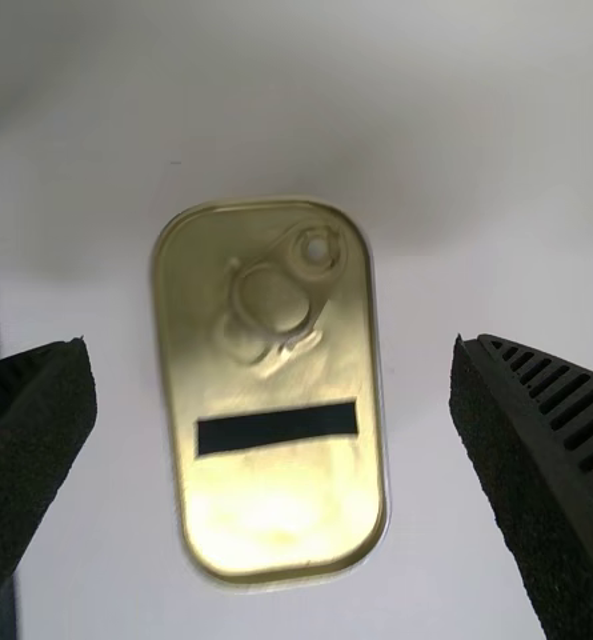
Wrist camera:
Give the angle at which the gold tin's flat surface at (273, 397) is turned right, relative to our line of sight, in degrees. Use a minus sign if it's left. 5
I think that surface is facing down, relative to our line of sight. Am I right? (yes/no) yes
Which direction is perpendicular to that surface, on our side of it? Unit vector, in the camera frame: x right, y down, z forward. [0.13, 0.07, -0.99]
